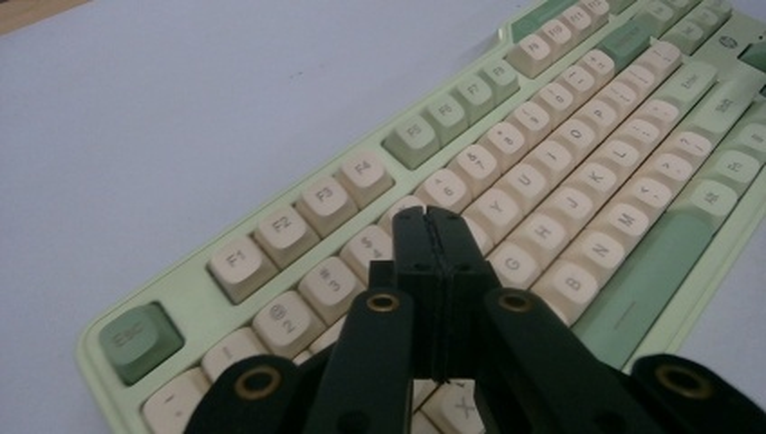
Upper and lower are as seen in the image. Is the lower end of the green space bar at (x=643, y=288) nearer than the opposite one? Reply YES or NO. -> YES
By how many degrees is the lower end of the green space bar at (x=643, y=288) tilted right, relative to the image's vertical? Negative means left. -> -35
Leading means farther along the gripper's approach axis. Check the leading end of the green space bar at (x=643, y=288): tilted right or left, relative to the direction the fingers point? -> right
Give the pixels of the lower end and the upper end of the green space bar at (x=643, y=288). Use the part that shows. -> (x=595, y=356) and (x=694, y=215)
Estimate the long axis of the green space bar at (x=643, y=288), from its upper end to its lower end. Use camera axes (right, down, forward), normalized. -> x=-0.72, y=0.58, z=-0.39
